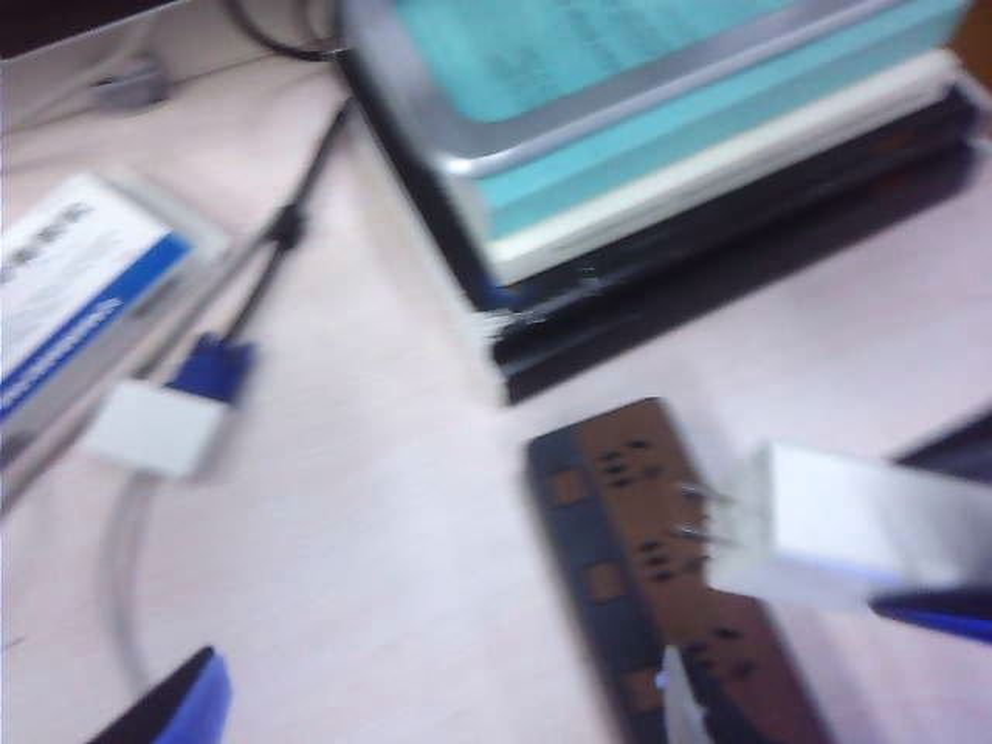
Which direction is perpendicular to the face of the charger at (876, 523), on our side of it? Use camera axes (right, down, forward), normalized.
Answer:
(0.05, -0.47, -0.88)
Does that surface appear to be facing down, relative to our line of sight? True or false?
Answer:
False.
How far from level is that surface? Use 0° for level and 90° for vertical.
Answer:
7°.
